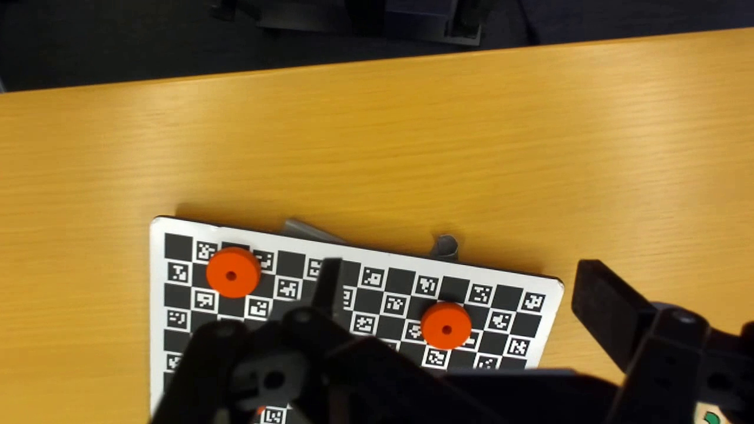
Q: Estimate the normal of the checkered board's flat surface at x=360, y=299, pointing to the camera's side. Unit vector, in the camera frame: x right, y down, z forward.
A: [-0.01, 0.32, -0.95]
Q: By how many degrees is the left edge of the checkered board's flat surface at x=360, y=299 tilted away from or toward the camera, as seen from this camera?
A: Away by 3 degrees.
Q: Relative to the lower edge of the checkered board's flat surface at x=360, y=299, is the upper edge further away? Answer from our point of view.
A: Nope.
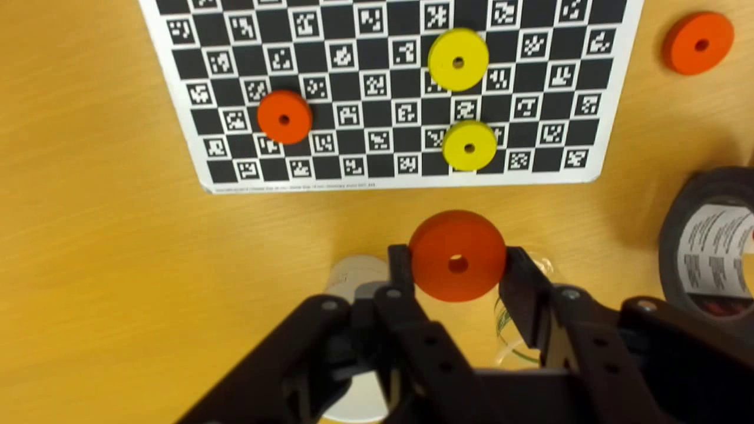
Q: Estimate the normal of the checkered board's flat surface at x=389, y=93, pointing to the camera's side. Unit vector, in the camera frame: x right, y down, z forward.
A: [-0.04, 0.55, -0.83]
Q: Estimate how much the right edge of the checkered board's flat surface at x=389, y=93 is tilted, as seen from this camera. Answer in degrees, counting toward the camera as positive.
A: 1
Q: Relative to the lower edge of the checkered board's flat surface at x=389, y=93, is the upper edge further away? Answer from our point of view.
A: Nope.
